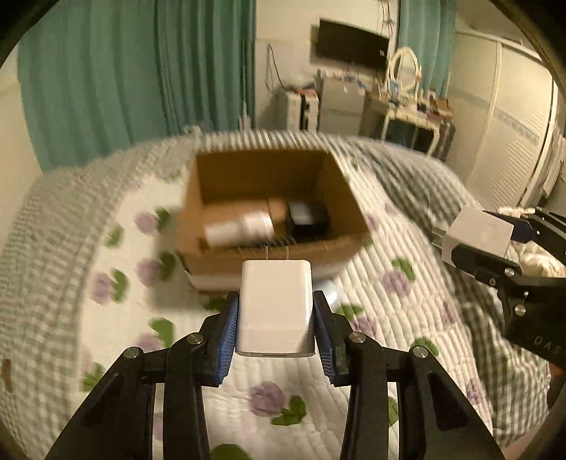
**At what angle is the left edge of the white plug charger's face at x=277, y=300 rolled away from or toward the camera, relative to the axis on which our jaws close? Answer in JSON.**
{"direction": "away", "degrees": 3}

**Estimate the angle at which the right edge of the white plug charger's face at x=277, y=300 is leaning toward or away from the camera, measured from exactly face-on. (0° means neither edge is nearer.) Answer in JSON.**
{"direction": "toward", "degrees": 2}

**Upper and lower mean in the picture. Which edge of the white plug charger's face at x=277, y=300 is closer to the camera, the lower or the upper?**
The lower edge

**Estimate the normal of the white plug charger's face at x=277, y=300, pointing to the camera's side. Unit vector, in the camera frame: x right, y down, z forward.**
(-0.01, -0.63, -0.78)

